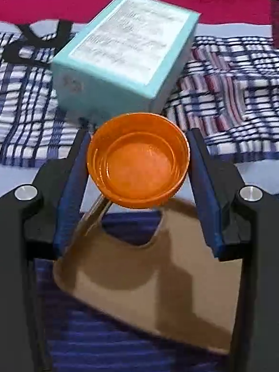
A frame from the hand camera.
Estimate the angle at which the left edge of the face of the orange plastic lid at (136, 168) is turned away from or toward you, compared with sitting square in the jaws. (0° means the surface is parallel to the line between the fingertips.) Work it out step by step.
Normal (right, down, forward): (-0.04, -0.30, -0.95)
Line between the fingertips: (1.00, 0.00, 0.02)
Result: 3 deg away

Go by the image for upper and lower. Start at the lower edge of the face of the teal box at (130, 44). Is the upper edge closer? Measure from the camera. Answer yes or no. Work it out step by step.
Normal (right, down, forward): (0.08, -0.42, -0.90)
Result: No

